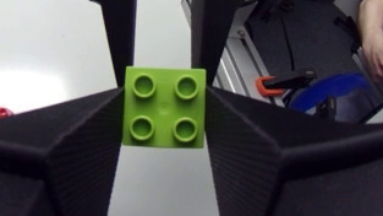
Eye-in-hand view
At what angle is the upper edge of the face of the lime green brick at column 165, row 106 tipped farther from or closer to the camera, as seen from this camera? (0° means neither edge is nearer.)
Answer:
Closer to the camera by 1°.
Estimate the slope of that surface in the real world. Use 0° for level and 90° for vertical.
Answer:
38°.
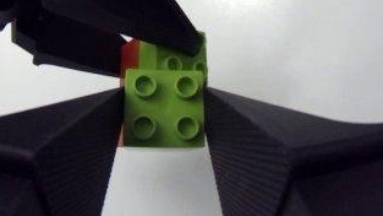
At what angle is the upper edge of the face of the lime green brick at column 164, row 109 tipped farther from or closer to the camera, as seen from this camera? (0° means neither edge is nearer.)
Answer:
Farther from the camera by 4°.
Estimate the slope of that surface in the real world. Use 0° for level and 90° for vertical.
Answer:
37°.
